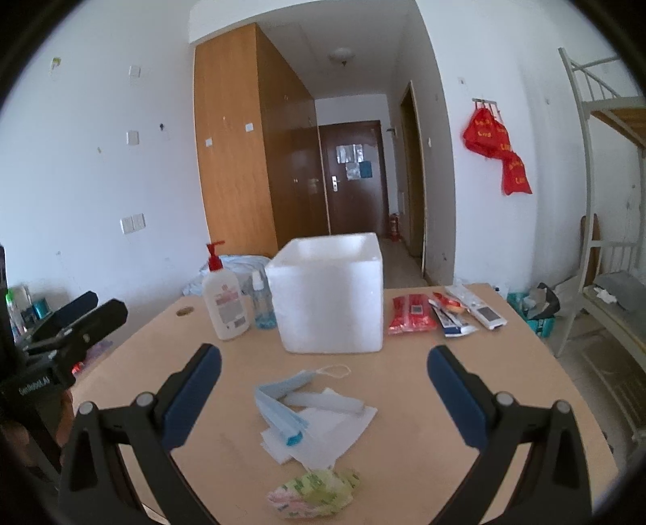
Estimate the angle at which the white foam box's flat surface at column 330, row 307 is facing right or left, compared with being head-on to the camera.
8° left.
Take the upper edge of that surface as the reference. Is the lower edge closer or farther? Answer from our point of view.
Farther.
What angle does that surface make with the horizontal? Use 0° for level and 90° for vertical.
89°.
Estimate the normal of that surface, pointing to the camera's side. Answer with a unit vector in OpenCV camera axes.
x=-0.14, y=0.33, z=-0.93
